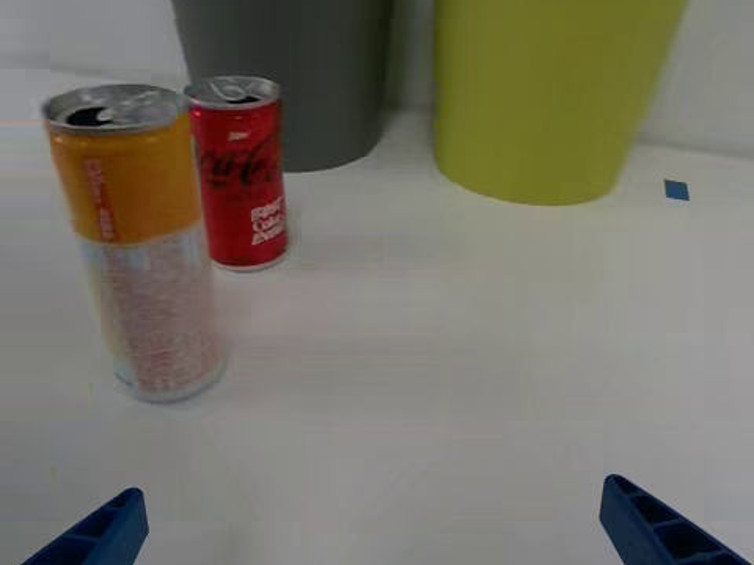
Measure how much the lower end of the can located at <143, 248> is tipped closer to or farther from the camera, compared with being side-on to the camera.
31° farther
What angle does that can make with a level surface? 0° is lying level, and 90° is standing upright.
90°
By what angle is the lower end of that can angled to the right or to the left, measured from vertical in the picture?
12° right
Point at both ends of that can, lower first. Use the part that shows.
<175, 399> and <110, 85>
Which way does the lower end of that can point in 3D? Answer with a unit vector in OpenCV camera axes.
[-0.05, 0.83, 0.55]
